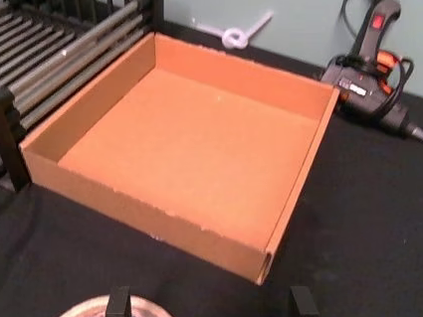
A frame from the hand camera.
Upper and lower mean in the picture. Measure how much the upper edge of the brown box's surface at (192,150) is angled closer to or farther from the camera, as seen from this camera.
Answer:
farther from the camera by 47 degrees
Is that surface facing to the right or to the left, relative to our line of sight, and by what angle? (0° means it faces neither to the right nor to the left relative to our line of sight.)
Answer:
to the right by 3 degrees
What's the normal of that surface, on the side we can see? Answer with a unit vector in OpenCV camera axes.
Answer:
(0.07, -0.71, -0.70)
